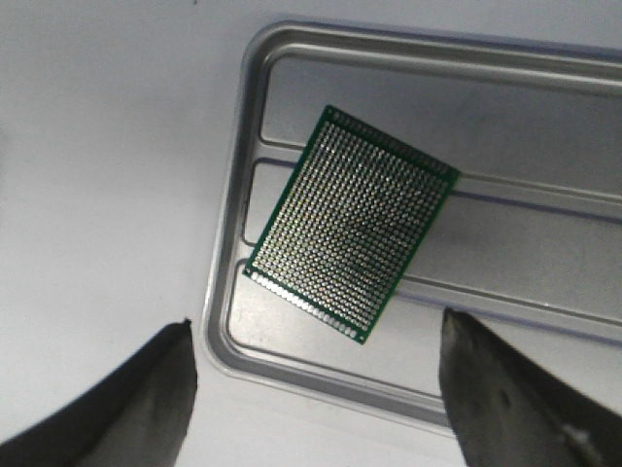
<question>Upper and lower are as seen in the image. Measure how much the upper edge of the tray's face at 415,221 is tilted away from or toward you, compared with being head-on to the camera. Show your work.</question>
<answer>Normal (right, down, forward): (-0.20, 0.06, -0.98)
Result: 2° toward.</answer>
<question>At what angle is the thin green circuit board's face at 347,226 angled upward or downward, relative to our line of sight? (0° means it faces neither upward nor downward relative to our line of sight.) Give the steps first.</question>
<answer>Normal (right, down, forward): (-0.21, 0.06, -0.98)
Result: 3° down.</answer>
